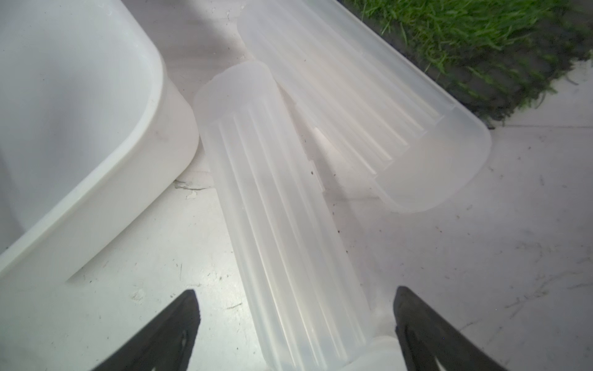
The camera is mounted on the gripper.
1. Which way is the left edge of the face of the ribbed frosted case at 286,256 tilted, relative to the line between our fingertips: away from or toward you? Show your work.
Normal (right, down, forward): x=-0.19, y=-0.15, z=-0.97
Line between the fingertips: x=1.00, y=0.01, z=0.01
Result: away
